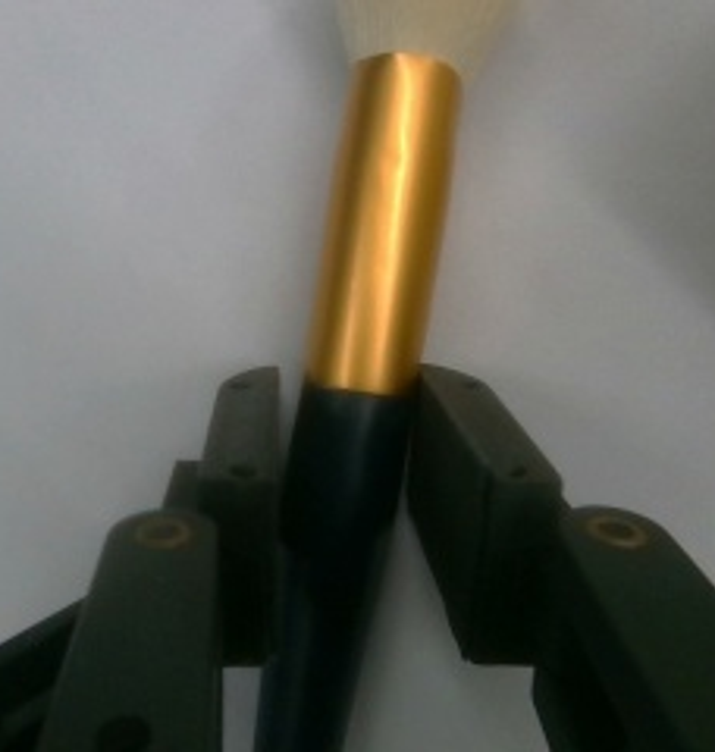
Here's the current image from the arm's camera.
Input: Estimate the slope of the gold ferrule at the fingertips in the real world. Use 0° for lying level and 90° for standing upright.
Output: 6 degrees
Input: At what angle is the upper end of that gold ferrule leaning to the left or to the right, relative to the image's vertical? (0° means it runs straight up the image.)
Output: 9 degrees to the right
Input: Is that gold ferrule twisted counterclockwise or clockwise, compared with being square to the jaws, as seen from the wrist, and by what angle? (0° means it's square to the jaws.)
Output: 8 degrees clockwise
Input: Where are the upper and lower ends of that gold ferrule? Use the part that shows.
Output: (409,55) and (359,392)
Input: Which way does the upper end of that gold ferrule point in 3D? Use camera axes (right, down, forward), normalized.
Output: (0.15, -0.99, -0.07)
